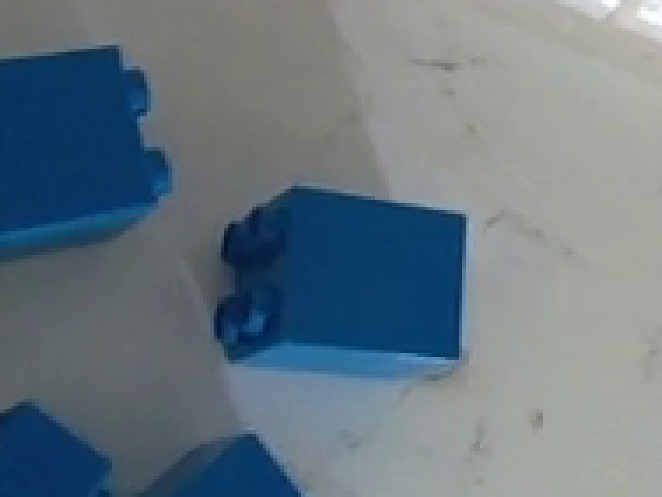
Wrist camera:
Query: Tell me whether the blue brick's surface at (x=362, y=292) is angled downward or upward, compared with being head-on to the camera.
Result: Up
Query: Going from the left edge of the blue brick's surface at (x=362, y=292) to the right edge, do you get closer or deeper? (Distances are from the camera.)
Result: Deeper
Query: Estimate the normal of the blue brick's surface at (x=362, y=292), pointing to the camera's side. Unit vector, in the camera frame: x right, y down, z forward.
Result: [0.38, -0.20, -0.91]
